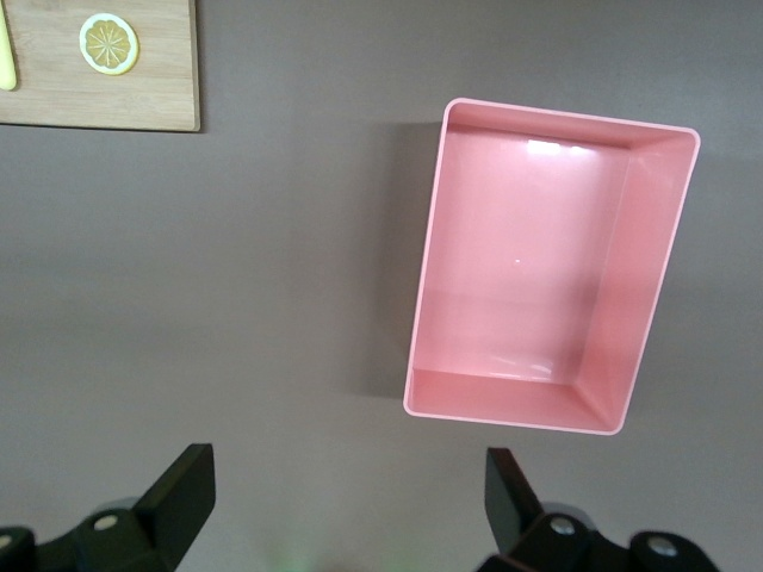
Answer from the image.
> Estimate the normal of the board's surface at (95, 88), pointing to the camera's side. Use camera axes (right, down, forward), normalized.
(-0.01, 0.26, -0.97)
